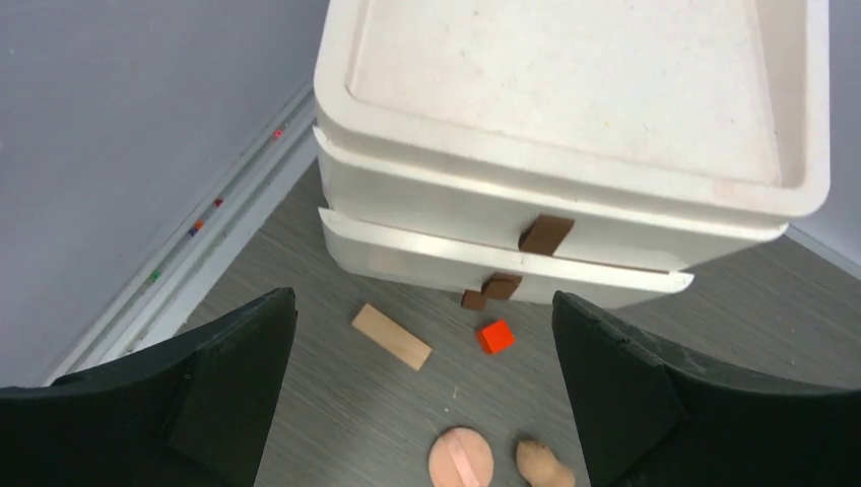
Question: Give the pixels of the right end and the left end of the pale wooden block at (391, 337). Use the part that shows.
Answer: (425, 360) and (358, 313)

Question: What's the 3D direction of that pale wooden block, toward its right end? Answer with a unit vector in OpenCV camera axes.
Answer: x=0.82, y=0.57, z=-0.05

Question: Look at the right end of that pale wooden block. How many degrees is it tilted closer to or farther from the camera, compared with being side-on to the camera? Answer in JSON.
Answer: {"direction": "none", "degrees": 0}

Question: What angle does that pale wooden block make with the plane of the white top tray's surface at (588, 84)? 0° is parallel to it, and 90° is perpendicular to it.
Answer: 1 deg

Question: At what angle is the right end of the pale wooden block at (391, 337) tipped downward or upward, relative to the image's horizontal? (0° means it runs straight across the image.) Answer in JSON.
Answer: {"direction": "down", "degrees": 35}

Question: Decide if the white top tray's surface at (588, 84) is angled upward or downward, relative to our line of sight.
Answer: up

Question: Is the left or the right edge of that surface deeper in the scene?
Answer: the right edge

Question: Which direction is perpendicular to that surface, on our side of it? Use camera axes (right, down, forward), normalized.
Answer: x=0.16, y=-0.29, z=-0.94

